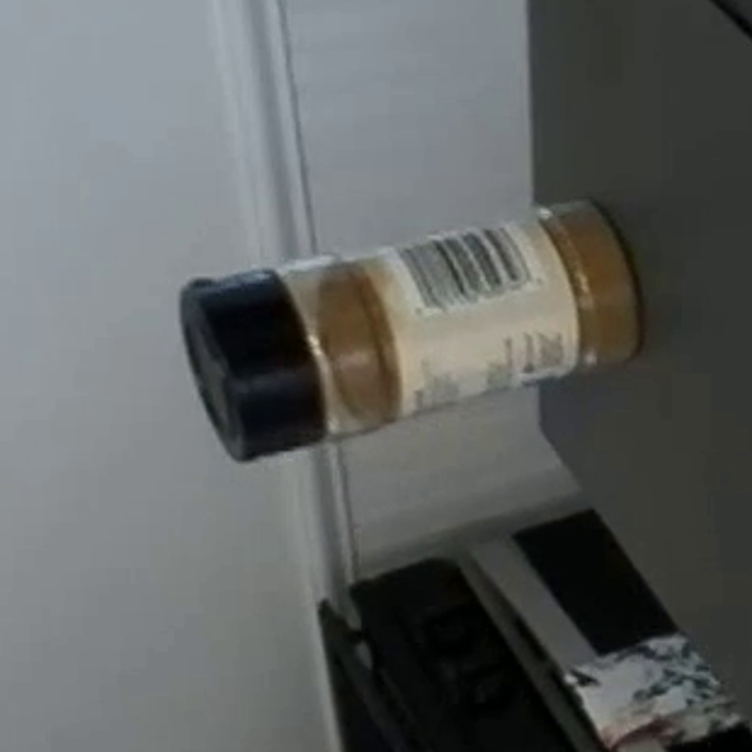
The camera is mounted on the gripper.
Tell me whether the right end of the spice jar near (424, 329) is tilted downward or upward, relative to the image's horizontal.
upward
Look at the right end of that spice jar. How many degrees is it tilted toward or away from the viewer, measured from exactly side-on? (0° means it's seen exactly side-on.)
away from the viewer by 13°
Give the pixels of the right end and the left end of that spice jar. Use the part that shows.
(633, 268) and (199, 395)
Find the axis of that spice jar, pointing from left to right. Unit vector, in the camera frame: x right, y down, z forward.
[0.93, -0.31, 0.18]
